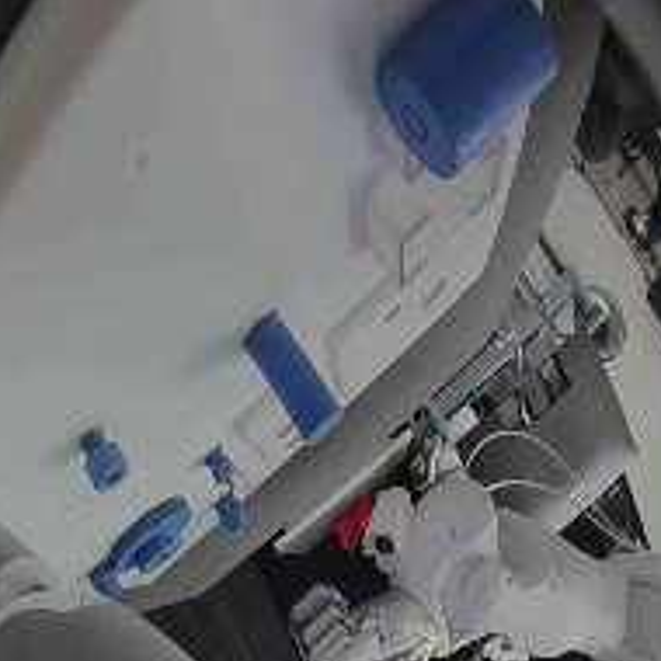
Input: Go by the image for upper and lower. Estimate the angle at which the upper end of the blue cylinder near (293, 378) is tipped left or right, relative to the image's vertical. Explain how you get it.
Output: Ends: upper (256, 324); lower (328, 433)
Result: left by 33°
